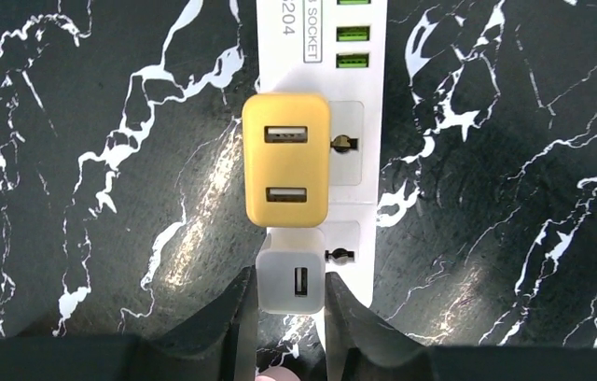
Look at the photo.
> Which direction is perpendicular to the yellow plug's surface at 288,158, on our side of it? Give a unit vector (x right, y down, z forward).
x=-0.01, y=0.22, z=-0.98
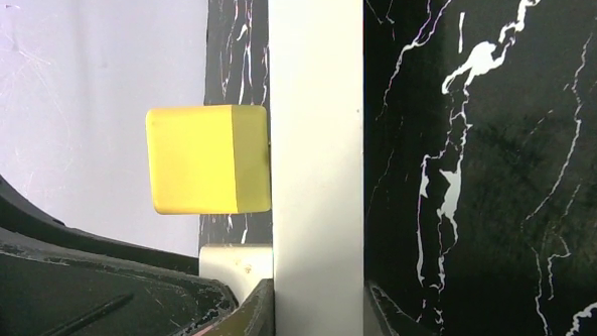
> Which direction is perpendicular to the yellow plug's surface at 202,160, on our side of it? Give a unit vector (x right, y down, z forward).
x=-0.03, y=-0.06, z=-1.00
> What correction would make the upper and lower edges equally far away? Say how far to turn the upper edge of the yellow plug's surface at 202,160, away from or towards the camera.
turn it towards the camera by 4 deg
